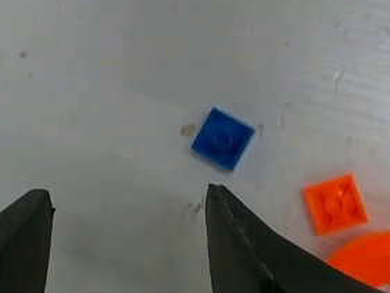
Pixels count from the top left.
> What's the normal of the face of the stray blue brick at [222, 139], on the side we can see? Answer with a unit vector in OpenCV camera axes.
(-0.20, -0.03, -0.98)
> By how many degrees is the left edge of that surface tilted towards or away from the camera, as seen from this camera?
Away from the camera by 9°.
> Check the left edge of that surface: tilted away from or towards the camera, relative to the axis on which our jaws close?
Away from the camera.
